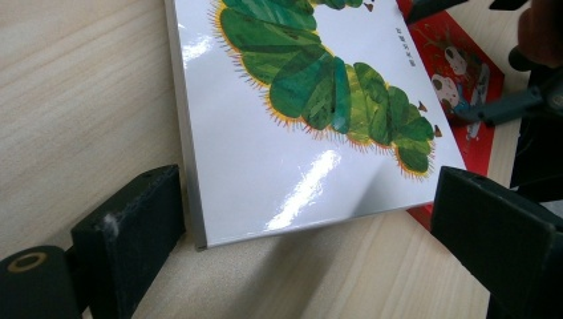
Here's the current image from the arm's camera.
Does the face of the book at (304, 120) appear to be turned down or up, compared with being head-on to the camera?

Up.

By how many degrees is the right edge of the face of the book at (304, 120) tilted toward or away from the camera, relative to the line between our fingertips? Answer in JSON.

{"direction": "away", "degrees": 24}

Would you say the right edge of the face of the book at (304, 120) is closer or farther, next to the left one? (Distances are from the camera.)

Farther.

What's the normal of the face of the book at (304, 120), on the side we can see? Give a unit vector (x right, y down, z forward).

(0.40, -0.31, -0.86)

